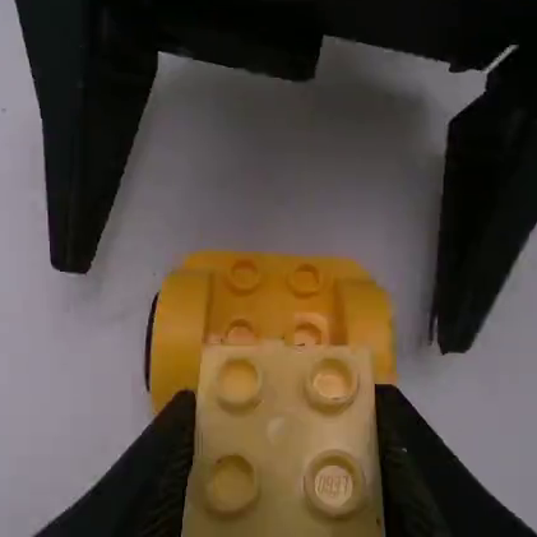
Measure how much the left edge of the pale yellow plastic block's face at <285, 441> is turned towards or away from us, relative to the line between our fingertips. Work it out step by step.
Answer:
Normal (right, down, forward): [-0.06, -0.40, -0.91]
Line between the fingertips: [1.00, 0.00, -0.04]
Result: away by 2°
